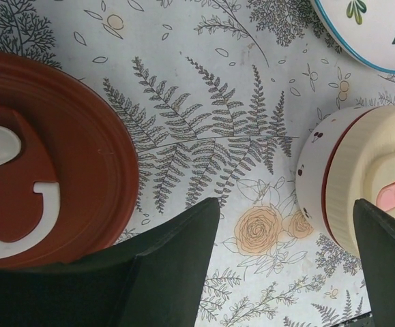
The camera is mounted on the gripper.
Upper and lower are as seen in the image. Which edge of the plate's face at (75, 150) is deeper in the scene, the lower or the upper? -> The lower edge.
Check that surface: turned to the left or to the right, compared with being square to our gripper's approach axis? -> To the right.
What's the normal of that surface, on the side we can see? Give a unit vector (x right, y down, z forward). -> x=0.21, y=0.21, z=-0.96
